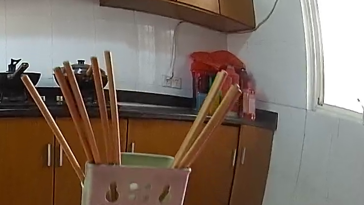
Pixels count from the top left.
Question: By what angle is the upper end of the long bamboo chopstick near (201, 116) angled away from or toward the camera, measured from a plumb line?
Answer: 4 degrees toward.

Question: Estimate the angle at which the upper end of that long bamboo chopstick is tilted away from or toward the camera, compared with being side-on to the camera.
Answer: 6 degrees toward.

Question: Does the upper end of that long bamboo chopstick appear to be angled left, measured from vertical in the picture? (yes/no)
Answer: No.

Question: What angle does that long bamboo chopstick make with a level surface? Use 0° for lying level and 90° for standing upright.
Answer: 67 degrees.

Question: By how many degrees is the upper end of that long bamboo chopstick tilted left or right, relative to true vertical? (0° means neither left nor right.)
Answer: 22 degrees right.

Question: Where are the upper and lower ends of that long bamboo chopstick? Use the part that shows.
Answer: (223, 70) and (176, 162)

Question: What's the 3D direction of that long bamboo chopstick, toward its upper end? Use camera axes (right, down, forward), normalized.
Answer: [0.47, -0.88, -0.09]

